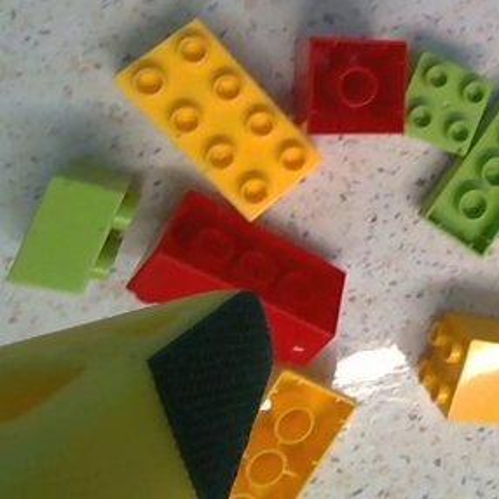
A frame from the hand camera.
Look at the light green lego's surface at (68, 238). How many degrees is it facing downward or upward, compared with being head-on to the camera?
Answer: 14 degrees down
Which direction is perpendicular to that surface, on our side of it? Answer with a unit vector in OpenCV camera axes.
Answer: x=0.06, y=0.26, z=-0.96
